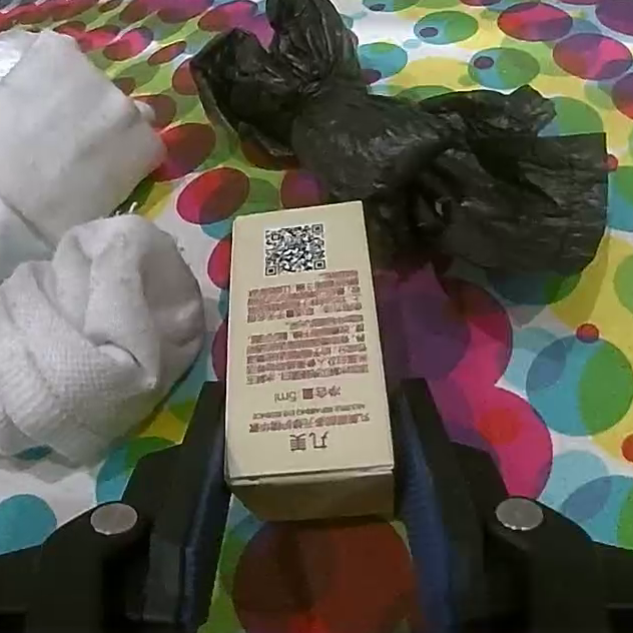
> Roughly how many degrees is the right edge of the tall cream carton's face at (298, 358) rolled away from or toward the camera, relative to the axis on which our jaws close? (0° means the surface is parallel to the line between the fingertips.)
7 deg toward the camera
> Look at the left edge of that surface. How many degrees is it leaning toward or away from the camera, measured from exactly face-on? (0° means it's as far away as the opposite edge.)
8 deg away from the camera
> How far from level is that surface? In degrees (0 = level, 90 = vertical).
7 deg
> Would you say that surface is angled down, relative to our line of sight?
no
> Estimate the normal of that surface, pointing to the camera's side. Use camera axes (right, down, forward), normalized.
x=-0.10, y=-0.51, z=-0.86
